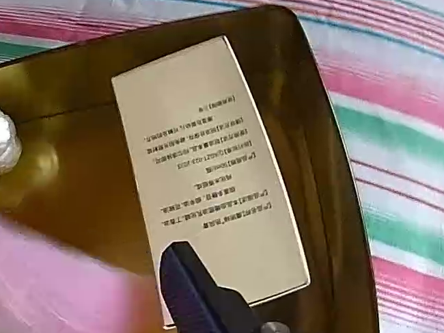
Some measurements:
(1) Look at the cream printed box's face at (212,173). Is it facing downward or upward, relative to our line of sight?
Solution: Up.
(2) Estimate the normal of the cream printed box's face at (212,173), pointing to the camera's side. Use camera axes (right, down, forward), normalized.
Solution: [-0.08, -0.29, -0.95]
